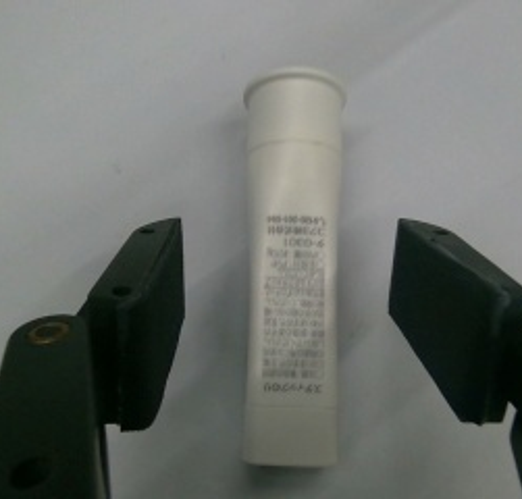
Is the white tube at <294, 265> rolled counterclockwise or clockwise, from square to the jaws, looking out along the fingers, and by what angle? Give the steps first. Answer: Ends: upper <297, 69>; lower <289, 466>
Axis, lower to upper (right, down, forward): (0.03, -0.98, 0.17)
Fingers: (0.00, -0.30, 0.95)
Result: 2° CW
